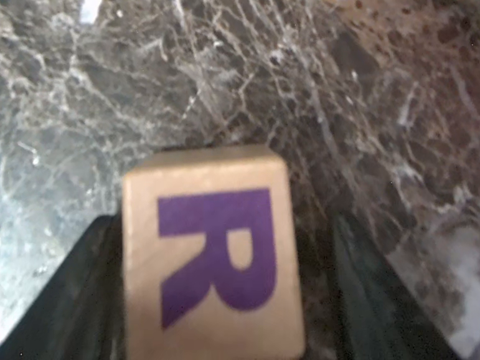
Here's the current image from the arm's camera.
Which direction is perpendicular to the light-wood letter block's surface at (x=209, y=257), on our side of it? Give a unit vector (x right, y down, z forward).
[0.10, 0.16, -0.98]

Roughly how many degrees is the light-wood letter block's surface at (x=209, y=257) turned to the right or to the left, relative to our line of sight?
to the right by 2 deg

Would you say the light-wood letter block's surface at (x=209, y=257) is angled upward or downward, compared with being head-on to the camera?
downward

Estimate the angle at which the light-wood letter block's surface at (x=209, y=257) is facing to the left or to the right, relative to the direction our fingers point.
to the right by 4 deg

